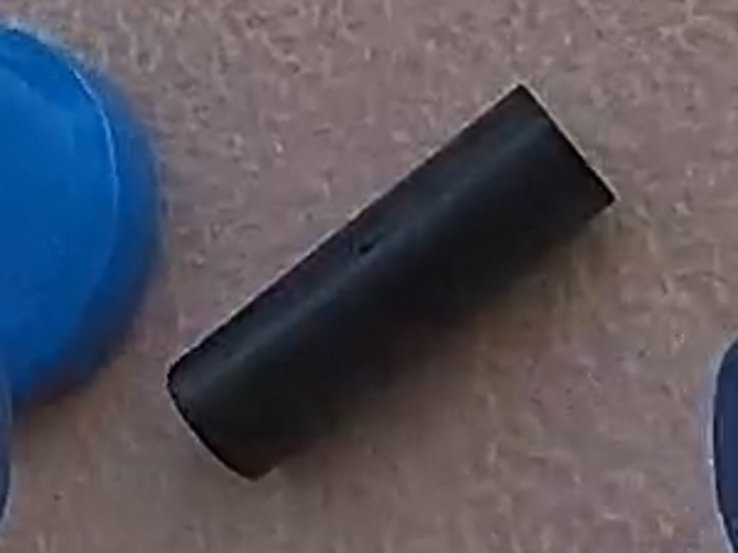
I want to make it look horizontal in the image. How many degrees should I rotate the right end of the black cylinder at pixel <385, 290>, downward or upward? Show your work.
Ends: right <576, 143>; left <192, 434>
Result: turn it 37° downward
